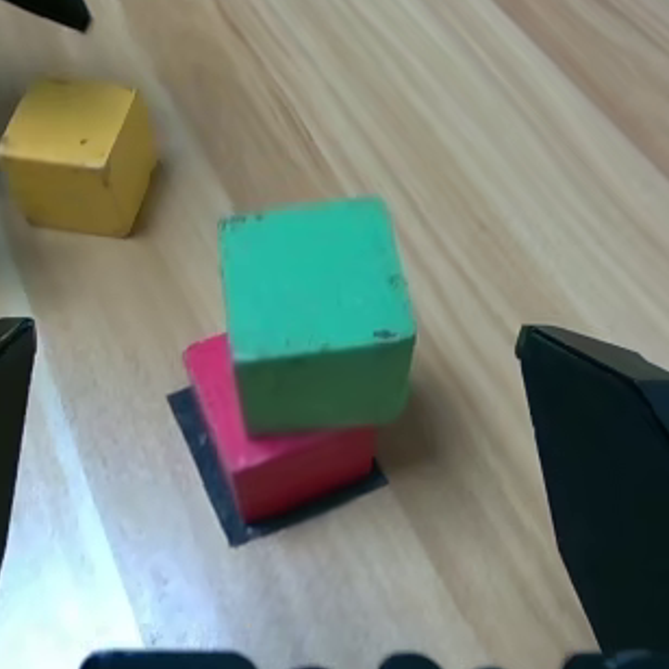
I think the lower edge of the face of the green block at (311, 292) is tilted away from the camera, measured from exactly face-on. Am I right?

no

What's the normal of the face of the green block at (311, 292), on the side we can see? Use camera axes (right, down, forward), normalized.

x=-0.01, y=-0.52, z=-0.85

